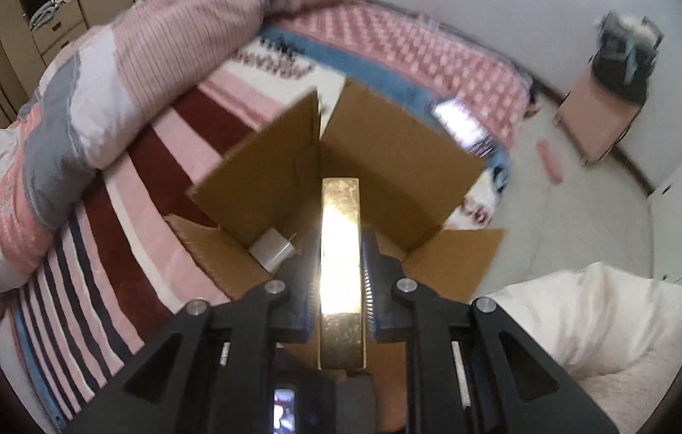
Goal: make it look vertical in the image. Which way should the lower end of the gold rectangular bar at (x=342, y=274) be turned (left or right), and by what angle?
turn it left by 1°
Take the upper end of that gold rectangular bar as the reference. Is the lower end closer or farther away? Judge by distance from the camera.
closer
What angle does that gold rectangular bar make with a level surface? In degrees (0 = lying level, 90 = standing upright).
2°
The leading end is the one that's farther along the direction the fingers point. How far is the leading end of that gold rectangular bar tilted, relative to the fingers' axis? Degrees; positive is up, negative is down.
39
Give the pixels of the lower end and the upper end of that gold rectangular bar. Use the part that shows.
(x=343, y=369) and (x=341, y=177)
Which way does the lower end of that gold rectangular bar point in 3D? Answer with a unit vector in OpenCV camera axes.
[0.01, 0.90, -0.43]
